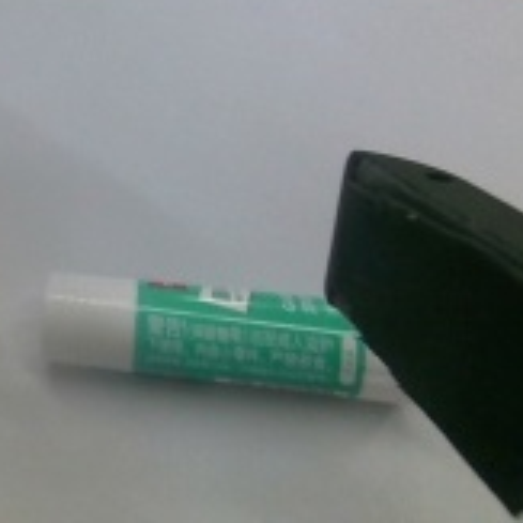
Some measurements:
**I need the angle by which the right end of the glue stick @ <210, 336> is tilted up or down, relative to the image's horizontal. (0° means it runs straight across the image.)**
Down by 7°

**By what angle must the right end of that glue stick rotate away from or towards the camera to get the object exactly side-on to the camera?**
Turn it towards the camera by 5°

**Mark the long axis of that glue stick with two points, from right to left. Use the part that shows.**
<403, 359> and <45, 315>

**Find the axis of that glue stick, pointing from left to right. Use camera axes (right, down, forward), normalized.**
(0.99, 0.07, 0.13)

